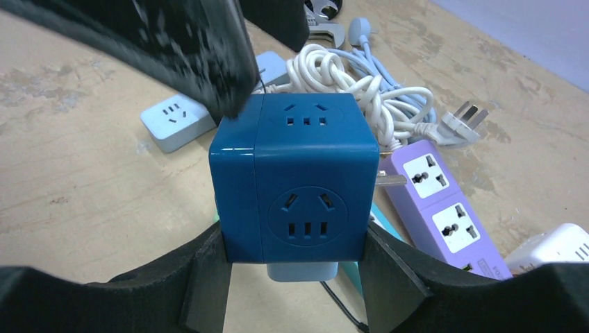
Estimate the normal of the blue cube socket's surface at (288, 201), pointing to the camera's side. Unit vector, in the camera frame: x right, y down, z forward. x=0.02, y=0.48, z=-0.88
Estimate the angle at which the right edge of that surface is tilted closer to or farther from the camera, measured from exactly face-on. 0 degrees
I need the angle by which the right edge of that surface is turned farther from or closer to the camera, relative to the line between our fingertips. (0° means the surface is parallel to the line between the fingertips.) 2 degrees farther from the camera
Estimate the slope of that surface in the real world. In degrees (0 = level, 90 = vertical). 60 degrees
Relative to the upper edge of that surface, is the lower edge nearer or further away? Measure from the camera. Further away
